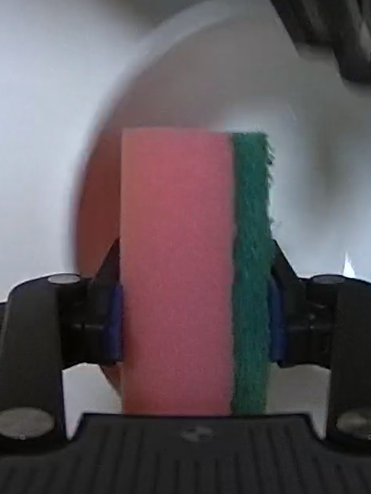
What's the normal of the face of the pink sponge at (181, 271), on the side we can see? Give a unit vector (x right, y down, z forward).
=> (0.00, -0.04, -1.00)
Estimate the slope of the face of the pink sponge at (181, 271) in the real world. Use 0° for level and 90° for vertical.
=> 13 degrees
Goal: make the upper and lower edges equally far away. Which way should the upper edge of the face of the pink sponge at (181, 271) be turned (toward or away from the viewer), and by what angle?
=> 0 degrees
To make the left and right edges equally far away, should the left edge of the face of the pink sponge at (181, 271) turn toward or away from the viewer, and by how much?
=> 0 degrees
